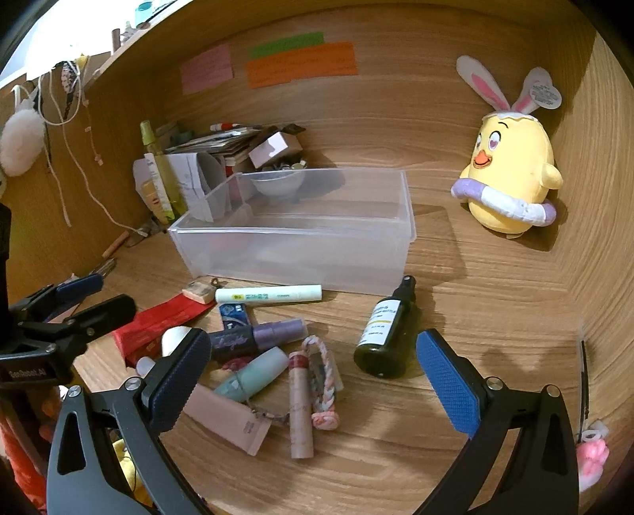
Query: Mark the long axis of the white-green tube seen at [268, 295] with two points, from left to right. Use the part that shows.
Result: [214, 296] and [322, 293]
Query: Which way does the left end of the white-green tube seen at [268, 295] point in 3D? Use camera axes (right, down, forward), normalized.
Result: [-1.00, 0.04, -0.04]
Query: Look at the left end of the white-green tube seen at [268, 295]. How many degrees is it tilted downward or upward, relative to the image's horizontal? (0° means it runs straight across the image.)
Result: 1 degree down.
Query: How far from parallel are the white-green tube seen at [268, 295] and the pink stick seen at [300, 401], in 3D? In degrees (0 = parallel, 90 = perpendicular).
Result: 90 degrees.
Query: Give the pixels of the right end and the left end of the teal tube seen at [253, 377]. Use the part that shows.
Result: [285, 353] and [221, 400]
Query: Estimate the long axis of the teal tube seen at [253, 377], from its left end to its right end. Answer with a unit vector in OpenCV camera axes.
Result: [0.72, -0.48, 0.51]
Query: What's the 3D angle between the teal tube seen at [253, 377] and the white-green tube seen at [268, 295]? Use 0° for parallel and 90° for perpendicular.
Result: 41 degrees.
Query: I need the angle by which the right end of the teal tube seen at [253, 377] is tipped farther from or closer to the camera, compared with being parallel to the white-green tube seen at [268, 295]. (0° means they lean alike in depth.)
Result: 15 degrees farther.
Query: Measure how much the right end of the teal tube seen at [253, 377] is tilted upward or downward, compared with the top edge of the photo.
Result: 37 degrees up.
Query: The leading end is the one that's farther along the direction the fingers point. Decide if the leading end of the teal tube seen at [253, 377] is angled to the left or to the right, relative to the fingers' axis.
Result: Right.
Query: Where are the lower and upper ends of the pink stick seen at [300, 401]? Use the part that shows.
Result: [302, 459] and [298, 343]
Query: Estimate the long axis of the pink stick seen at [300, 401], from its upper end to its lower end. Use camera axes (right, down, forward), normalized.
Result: [0.06, 0.68, -0.73]
